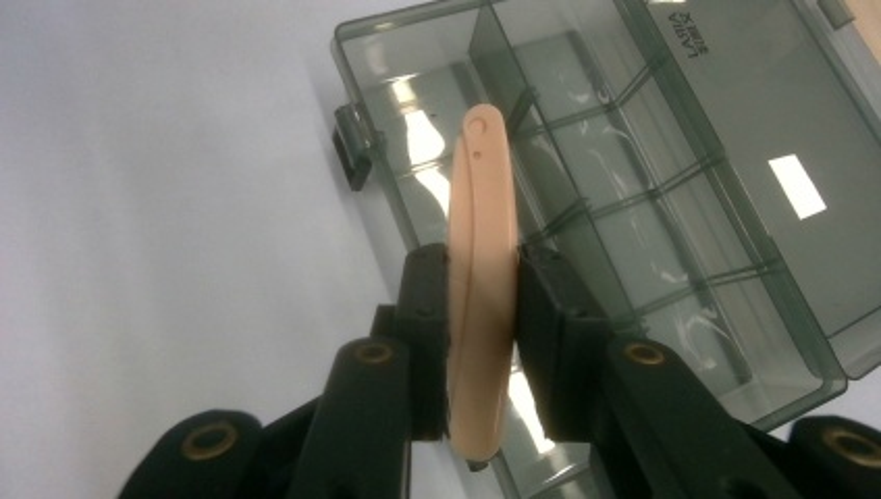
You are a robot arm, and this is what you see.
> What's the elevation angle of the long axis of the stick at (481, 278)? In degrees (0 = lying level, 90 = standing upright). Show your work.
Ends: upper (483, 104); lower (478, 461)
Axis, lower to upper (right, down, forward): (0.01, -1.00, -0.06)
Up: (0.09, -0.22, -0.97)
Result: 16 deg
